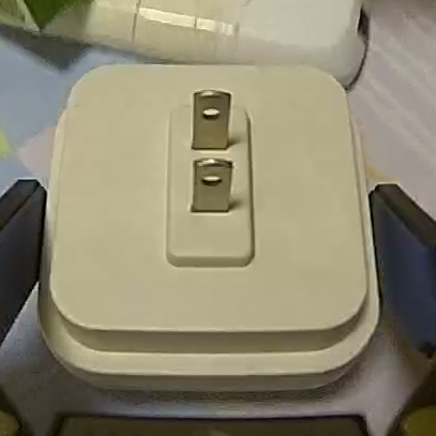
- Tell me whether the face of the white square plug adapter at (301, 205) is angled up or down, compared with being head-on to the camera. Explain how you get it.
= Normal (right, down, forward): (-0.01, -0.38, -0.93)
Result: up
